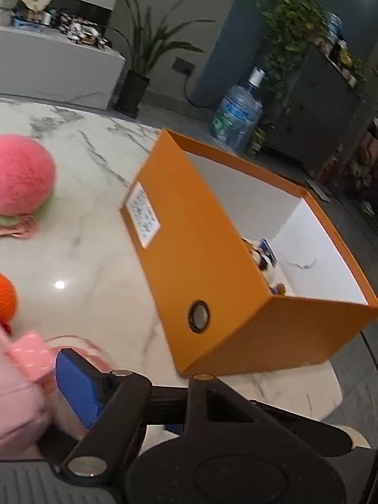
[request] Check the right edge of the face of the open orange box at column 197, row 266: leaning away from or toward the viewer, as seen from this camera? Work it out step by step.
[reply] Normal (right, down, forward): x=-0.74, y=-0.12, z=-0.66
Result: Toward.
